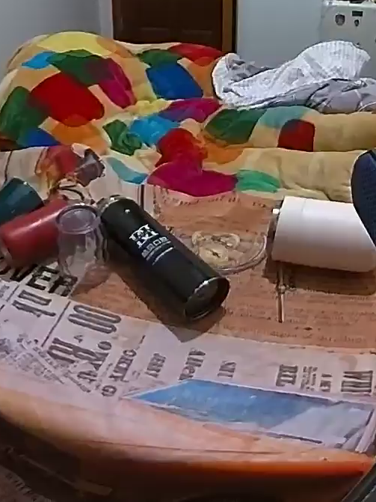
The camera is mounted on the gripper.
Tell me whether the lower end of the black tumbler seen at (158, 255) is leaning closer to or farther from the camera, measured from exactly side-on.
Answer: Closer to the camera.
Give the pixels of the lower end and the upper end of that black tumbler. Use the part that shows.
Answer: (213, 310) and (105, 197)
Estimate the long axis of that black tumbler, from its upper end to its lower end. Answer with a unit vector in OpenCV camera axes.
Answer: x=0.60, y=0.60, z=-0.53
